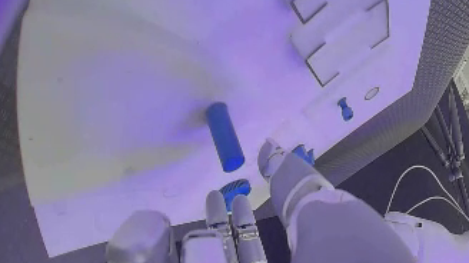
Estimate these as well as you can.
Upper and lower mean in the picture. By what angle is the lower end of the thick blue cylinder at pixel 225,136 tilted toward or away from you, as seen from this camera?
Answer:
toward by 35 deg
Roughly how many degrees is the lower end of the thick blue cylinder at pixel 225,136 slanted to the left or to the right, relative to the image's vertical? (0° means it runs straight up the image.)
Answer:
right by 20 deg
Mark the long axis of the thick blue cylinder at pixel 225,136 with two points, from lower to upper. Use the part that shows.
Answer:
237,169 and 213,104
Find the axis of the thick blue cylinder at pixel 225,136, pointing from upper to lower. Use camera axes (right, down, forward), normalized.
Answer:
[0.37, 0.74, -0.56]
